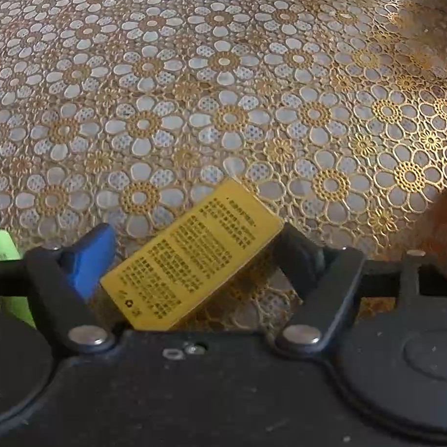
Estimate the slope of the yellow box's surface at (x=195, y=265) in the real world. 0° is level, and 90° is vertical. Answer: 6 degrees
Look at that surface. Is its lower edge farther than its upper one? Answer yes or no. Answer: no
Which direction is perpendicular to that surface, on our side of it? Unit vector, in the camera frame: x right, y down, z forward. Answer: (-0.09, -0.32, -0.94)
